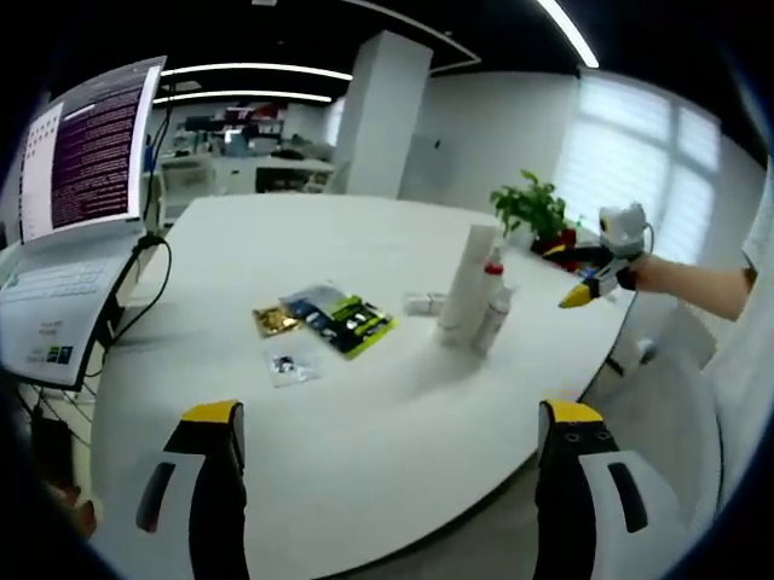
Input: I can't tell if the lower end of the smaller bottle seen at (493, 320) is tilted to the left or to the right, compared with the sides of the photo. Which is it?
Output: to the left
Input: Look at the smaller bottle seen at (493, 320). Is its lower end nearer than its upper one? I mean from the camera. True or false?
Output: false
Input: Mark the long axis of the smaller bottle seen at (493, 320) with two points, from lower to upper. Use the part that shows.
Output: (477, 353) and (507, 286)
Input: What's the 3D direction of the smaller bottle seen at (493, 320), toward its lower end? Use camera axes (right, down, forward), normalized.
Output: [-0.18, 0.87, 0.46]
